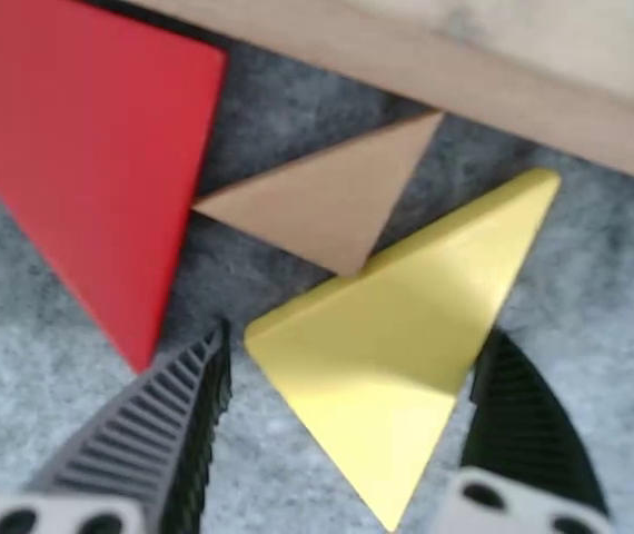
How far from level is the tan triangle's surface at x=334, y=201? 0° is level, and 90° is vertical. 1°
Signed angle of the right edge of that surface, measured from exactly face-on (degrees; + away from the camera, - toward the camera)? 5
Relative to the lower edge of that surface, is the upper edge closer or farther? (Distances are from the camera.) Closer
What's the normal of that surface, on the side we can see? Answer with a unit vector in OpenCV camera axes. x=0.05, y=0.43, z=-0.90
